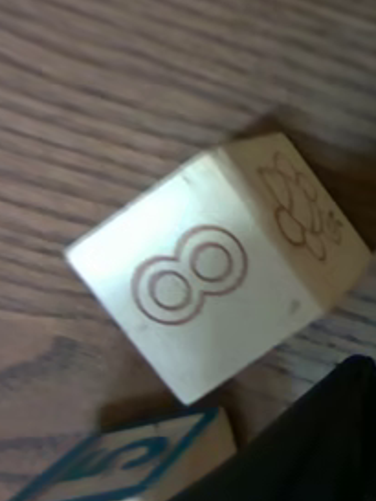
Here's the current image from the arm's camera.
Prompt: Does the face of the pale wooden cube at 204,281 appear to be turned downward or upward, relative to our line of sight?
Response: down

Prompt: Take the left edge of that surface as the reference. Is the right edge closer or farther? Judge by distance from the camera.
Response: closer

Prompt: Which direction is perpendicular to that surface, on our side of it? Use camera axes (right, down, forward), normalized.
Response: [-0.48, 0.23, -0.85]

